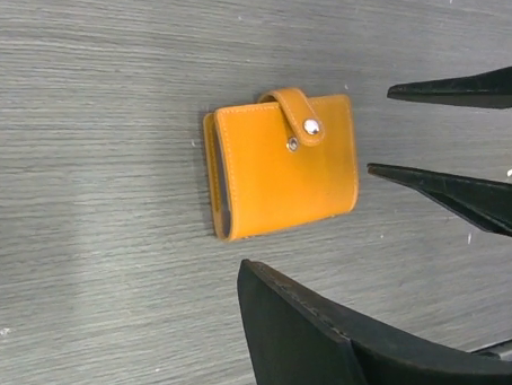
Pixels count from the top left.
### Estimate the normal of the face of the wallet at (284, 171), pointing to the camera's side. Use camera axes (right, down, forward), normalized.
(0.64, -0.02, -0.77)

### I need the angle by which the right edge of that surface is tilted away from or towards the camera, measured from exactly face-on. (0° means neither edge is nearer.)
away from the camera by 43 deg

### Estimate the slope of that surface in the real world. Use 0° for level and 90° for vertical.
1 deg

